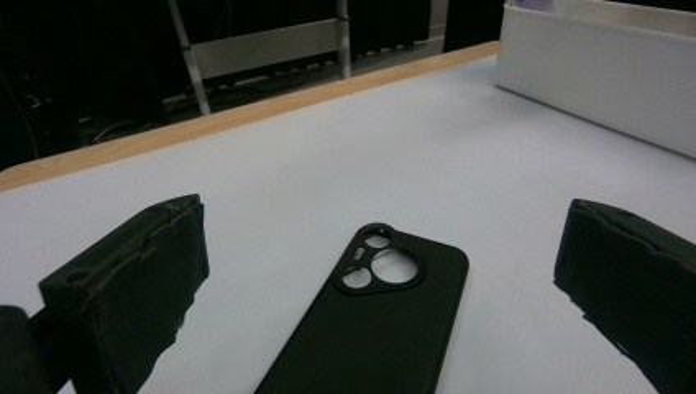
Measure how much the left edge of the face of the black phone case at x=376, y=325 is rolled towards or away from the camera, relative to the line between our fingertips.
Away by 1°.
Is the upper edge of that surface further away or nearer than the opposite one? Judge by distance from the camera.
Further away.
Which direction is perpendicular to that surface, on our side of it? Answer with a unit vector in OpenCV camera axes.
(-0.02, -0.78, -0.63)
